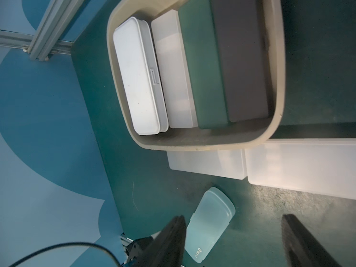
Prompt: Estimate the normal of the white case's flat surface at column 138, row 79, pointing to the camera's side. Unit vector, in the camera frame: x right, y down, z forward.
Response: [-0.70, 0.19, -0.69]

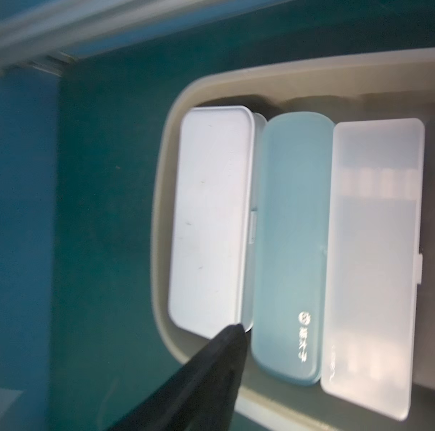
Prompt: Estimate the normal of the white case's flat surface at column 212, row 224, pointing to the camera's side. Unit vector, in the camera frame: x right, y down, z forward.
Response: [-0.72, 0.01, -0.70]

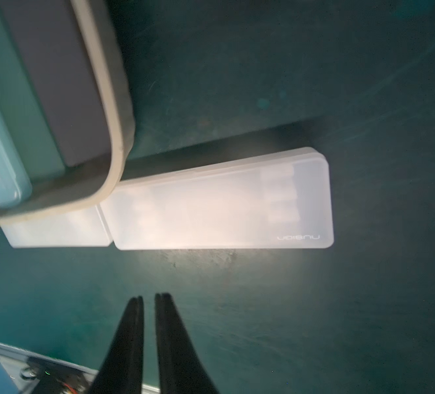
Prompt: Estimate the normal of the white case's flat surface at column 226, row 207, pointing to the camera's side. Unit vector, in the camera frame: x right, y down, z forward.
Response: [-0.11, 0.40, -0.91]

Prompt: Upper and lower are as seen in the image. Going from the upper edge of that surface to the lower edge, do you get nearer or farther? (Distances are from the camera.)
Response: farther

